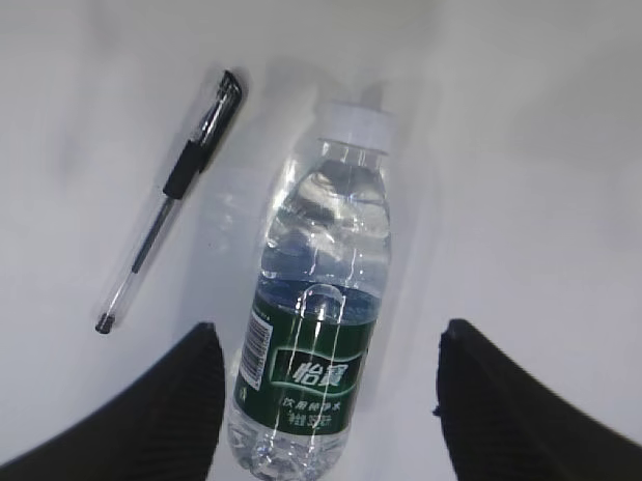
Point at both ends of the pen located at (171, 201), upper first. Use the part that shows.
(238, 77) and (99, 332)
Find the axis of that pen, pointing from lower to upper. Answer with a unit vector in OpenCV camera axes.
(0.51, -0.82, -0.24)
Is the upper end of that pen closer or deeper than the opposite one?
closer
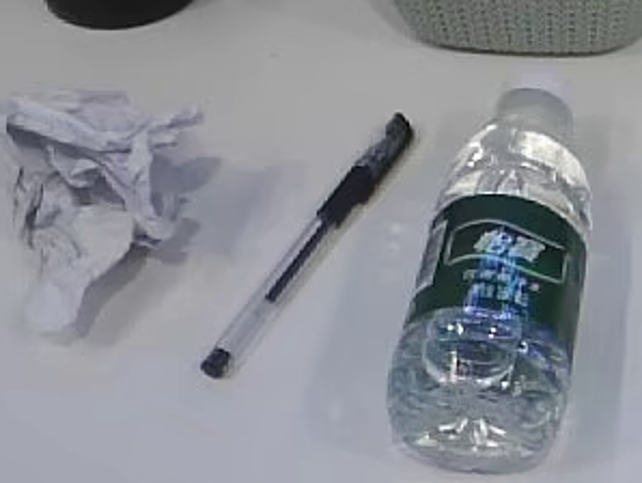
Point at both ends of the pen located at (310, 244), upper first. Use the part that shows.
(407, 119) and (209, 375)
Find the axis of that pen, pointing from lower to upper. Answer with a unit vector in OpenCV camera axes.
(0.54, -0.73, 0.43)
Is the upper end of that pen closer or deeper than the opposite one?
deeper
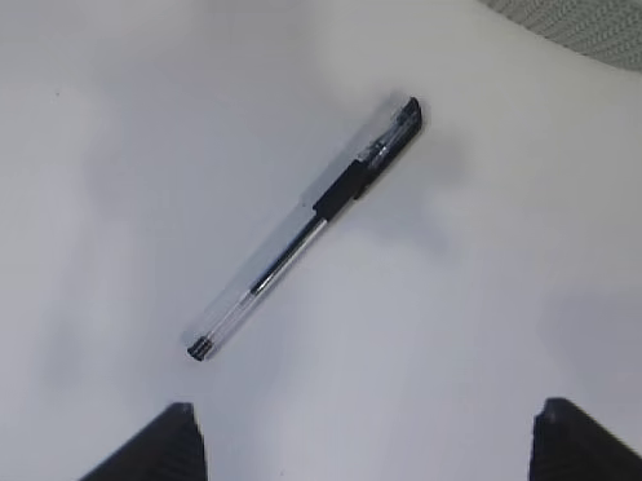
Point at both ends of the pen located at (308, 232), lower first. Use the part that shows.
(194, 358) and (422, 105)
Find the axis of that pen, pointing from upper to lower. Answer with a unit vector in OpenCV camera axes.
(-0.67, 0.74, -0.02)
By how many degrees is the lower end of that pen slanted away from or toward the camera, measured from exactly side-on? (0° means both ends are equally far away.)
1 degree toward
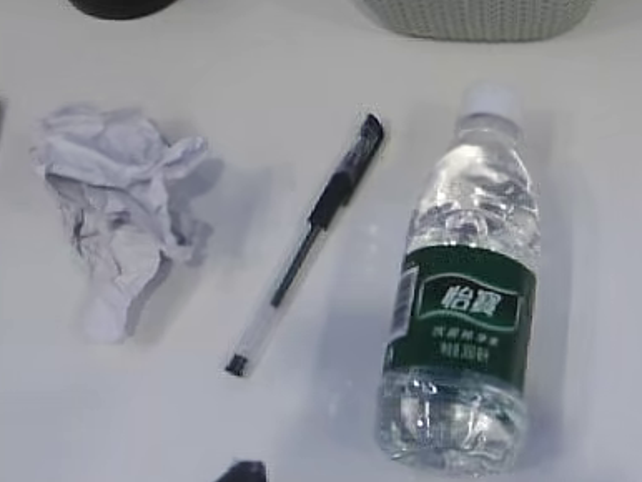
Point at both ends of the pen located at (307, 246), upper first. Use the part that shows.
(380, 119) and (232, 375)
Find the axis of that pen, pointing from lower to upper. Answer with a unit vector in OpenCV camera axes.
(0.48, -0.84, 0.25)
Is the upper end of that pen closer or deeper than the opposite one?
deeper
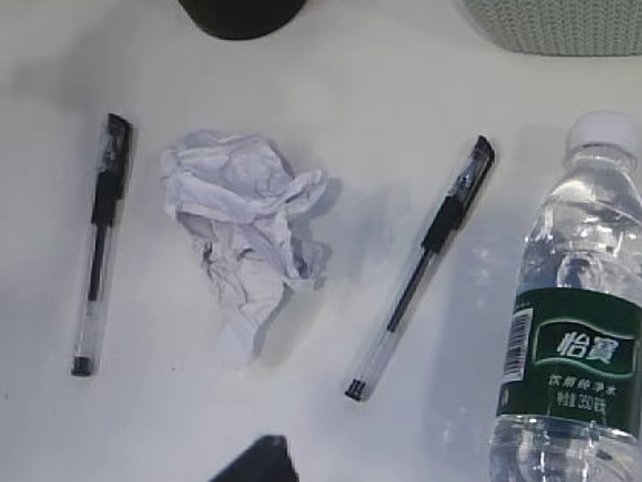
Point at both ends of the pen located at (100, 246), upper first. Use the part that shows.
(117, 115) and (84, 376)
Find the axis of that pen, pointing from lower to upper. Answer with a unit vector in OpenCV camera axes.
(0.05, -0.94, 0.32)
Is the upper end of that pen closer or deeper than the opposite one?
deeper
